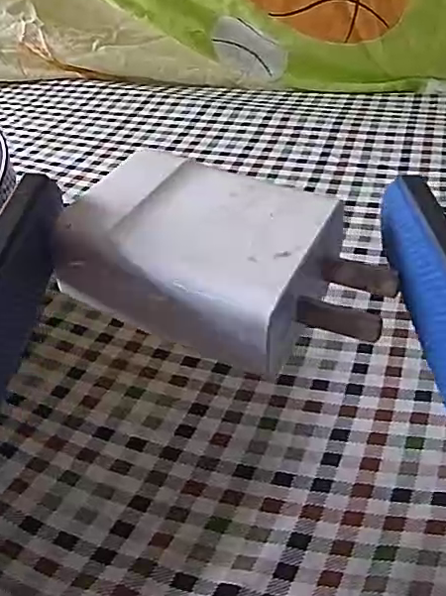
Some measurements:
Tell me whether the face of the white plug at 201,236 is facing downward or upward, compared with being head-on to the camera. Upward.
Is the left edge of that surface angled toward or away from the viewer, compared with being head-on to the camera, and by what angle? Away from the viewer by 7°.
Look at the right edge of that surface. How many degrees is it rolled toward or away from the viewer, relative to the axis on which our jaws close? Toward the viewer by 4°.
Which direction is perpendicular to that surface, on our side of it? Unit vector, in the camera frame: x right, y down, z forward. x=-0.07, y=-0.55, z=-0.83
